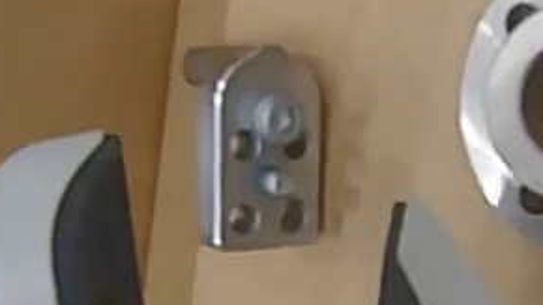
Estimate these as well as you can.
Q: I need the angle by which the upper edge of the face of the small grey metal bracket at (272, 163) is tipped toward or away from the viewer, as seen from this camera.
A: 6 degrees toward
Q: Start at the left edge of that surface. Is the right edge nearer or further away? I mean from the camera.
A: further away
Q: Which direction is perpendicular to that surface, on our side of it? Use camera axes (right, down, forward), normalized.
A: [0.23, 0.08, -0.97]
